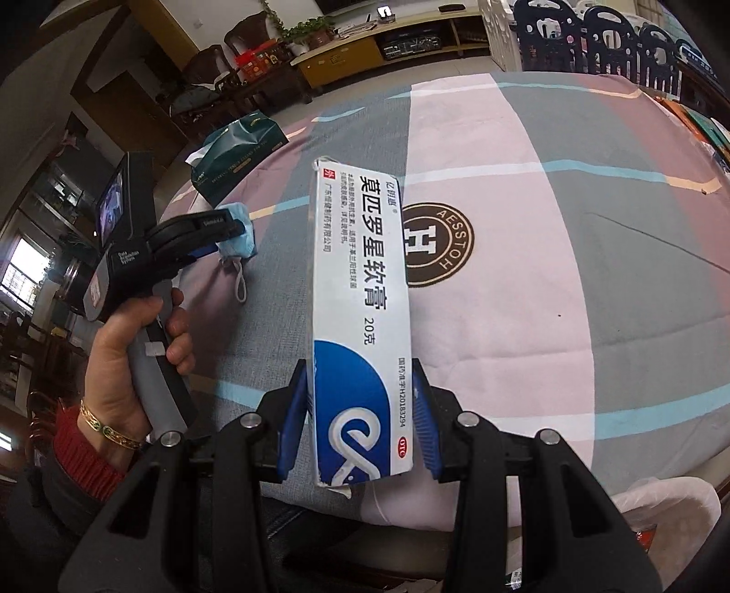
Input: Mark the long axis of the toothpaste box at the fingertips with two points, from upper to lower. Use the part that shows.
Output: (351, 156) and (366, 485)
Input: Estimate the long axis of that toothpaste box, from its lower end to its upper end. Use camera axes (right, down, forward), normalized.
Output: x=-0.05, y=-0.98, z=0.19
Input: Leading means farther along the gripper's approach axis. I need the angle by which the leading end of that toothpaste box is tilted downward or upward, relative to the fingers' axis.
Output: 64 degrees up.
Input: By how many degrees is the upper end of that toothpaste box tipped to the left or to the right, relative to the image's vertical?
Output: 3 degrees left.
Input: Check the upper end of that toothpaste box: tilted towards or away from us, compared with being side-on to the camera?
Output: Away.
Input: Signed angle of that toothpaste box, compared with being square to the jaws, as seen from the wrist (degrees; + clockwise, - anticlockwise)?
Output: -3
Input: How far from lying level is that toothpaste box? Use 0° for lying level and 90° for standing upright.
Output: 18 degrees.
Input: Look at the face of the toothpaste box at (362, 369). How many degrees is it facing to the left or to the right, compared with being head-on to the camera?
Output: 24 degrees right.
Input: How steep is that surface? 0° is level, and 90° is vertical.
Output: 48 degrees.
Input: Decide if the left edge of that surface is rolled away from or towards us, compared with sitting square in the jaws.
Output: Towards.
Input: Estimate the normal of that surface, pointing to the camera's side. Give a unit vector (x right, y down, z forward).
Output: x=0.41, y=-0.20, z=-0.89
